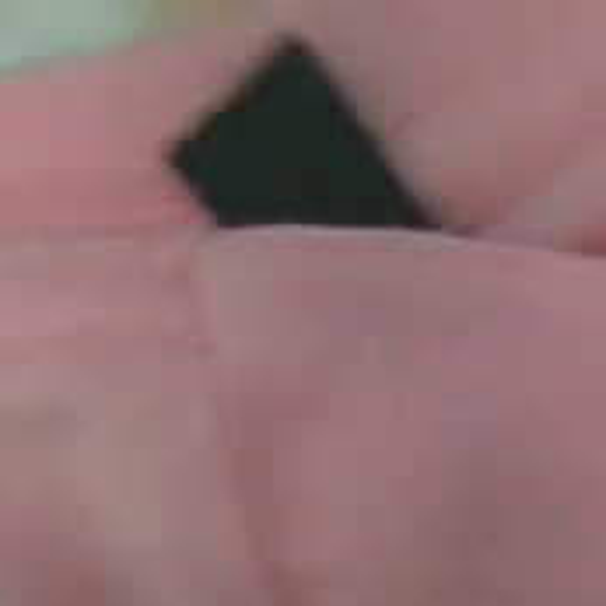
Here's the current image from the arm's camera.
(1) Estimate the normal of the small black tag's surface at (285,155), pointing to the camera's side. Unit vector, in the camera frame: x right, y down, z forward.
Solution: [-0.31, 0.04, -0.95]
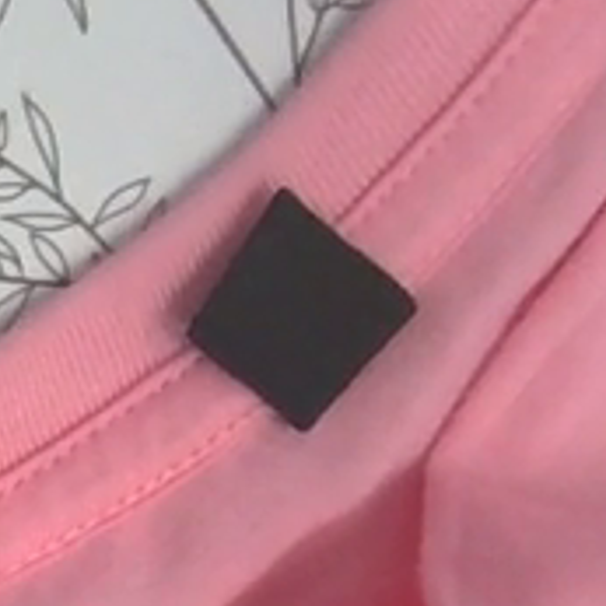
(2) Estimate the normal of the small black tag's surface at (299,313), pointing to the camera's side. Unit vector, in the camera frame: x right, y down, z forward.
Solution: [0.50, 0.18, -0.85]
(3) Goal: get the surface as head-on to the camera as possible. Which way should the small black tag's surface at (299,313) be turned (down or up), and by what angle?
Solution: turn it up by 13 deg
